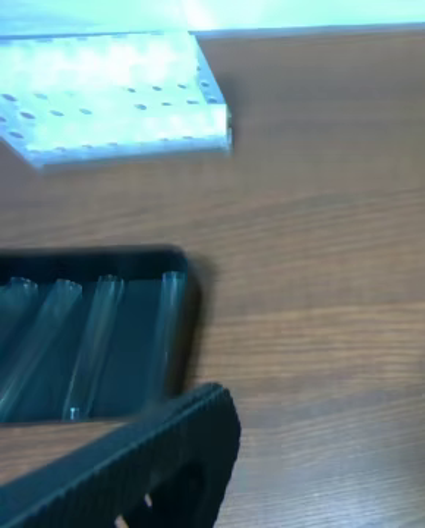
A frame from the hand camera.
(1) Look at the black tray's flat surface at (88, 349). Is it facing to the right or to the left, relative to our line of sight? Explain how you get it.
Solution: Normal (right, down, forward): x=-0.36, y=-0.44, z=-0.82
Result: left
